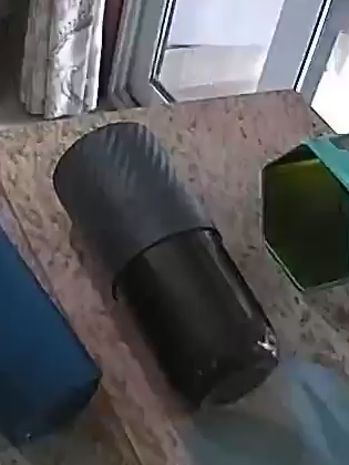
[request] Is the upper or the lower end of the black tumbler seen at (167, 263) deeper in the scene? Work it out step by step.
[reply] Ends: lower (238, 398); upper (92, 130)
Axis, upper to lower (right, down, forward): [0.45, 0.79, -0.42]
Result: upper
